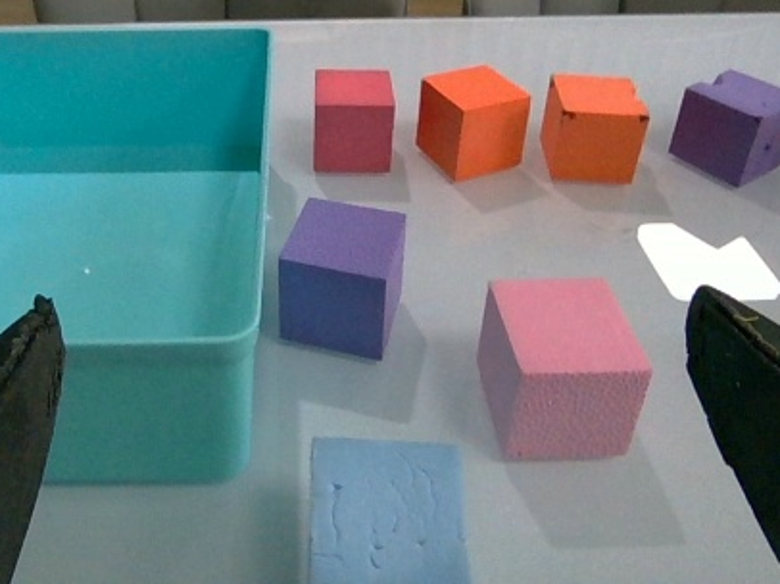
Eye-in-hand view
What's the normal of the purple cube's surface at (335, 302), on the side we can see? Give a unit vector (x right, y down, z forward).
(-0.17, 0.69, -0.71)

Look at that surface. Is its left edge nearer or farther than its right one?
Farther.

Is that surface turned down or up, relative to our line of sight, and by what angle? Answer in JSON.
{"direction": "down", "degrees": 46}

